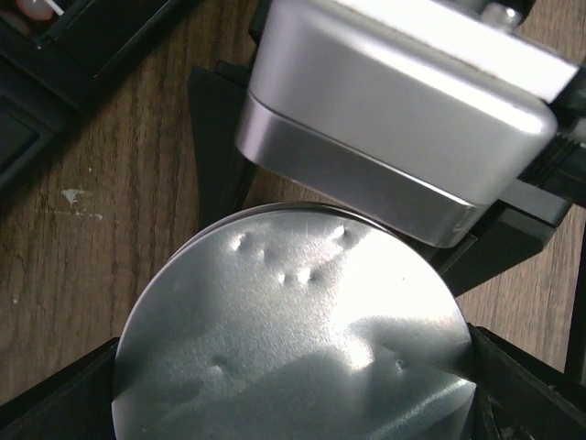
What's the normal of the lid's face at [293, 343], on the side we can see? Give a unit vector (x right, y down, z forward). x=0.01, y=0.00, z=-1.00
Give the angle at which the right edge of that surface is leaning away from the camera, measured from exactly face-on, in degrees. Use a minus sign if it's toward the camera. 1
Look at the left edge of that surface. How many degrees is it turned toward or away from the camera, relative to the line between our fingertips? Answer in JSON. {"direction": "toward", "degrees": 2}
